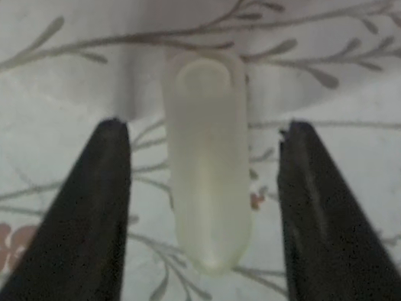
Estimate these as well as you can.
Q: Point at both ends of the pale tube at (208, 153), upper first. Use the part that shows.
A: (205, 50) and (213, 274)
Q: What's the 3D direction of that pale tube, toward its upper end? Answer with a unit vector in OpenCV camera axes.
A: (-0.04, -0.82, -0.58)
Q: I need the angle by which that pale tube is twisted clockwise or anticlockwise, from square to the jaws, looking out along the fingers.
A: Anticlockwise by 2 deg
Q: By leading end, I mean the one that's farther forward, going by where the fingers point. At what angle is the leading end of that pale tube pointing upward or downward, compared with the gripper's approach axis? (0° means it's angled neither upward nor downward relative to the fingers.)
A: Upward by 71 deg
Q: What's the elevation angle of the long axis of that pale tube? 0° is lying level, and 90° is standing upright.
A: 10 deg
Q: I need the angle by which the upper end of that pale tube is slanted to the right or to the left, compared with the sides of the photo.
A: To the left by 2 deg
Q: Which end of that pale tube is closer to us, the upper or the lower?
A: The upper end
